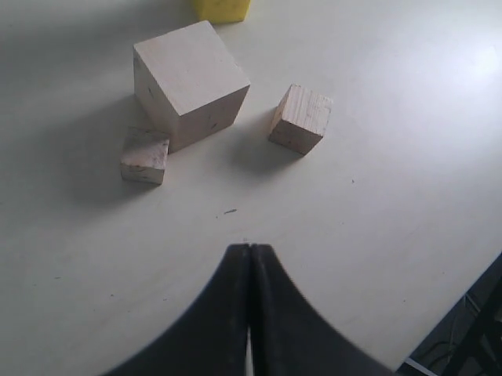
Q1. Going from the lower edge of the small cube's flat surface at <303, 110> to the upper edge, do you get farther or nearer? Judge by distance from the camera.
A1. Farther

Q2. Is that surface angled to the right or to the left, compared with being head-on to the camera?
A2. Right

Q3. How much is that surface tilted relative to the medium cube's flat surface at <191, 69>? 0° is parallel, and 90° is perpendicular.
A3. 1°

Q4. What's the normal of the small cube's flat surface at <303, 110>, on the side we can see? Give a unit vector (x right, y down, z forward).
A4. (0.25, -0.32, -0.91)

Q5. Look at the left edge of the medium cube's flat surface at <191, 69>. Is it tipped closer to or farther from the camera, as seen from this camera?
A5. Closer

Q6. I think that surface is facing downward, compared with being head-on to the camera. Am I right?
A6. No

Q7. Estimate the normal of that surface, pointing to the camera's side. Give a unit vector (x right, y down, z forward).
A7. (0.25, -0.31, -0.92)

